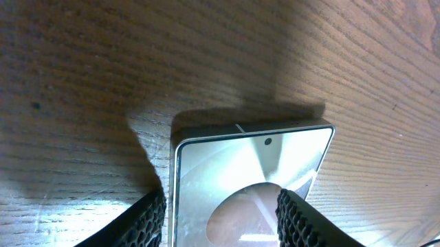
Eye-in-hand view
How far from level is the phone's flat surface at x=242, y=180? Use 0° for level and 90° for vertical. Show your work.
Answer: Normal (right, down, forward): (0.36, 0.48, -0.80)
Up: (0.41, 0.47, -0.79)
Result: 3 degrees
